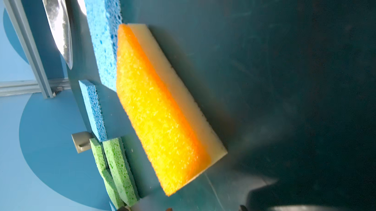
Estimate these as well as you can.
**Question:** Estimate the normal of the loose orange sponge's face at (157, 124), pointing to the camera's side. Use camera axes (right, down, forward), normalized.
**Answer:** [-0.72, 0.14, -0.67]

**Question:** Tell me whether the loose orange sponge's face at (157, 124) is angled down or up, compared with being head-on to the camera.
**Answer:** down

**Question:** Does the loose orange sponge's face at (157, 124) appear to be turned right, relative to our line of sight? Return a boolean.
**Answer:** false

